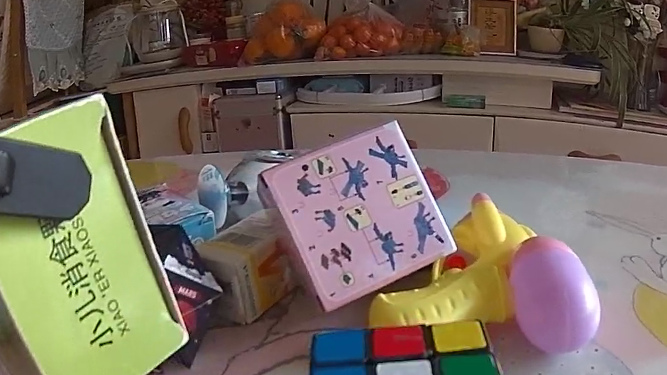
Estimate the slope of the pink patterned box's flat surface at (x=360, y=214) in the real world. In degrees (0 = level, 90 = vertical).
58 degrees.

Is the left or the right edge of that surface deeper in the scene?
The right edge.

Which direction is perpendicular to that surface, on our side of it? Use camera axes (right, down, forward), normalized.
x=0.21, y=-0.24, z=-0.95

